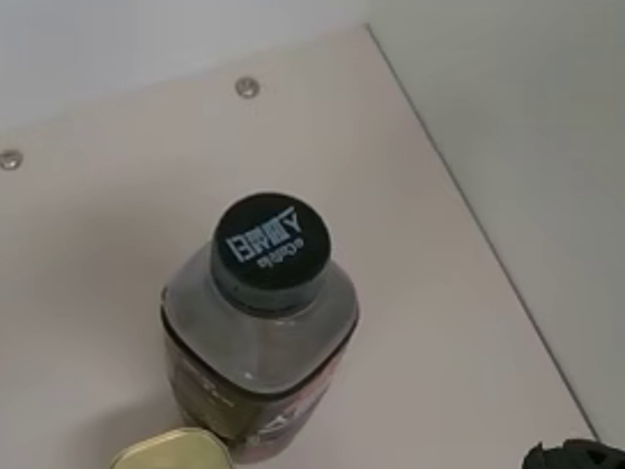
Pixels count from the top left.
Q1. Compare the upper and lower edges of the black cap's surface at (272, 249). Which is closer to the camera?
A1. The lower edge.

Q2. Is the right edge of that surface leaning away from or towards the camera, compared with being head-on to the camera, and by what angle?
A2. 5° away from the camera.

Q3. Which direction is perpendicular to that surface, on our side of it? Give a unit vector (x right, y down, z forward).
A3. x=0.12, y=-0.48, z=-0.87

